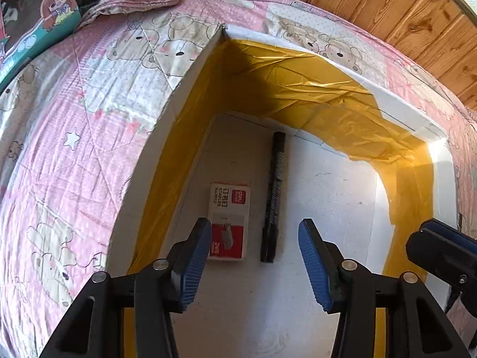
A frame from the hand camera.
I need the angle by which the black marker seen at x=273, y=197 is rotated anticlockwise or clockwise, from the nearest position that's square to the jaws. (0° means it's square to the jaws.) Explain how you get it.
Ends: upper x=279, y=132; lower x=267, y=262
Axis, lower to upper (right, down, forward): (0.13, -0.96, 0.24)
Fingers: (0.06, -0.32, 0.95)
Result: clockwise by 7 degrees

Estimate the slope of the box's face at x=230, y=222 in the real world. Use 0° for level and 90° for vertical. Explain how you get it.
Normal (right, down, forward): (0.12, -0.28, -0.95)
Up: (0.11, -0.24, -0.97)
Result: 3 degrees

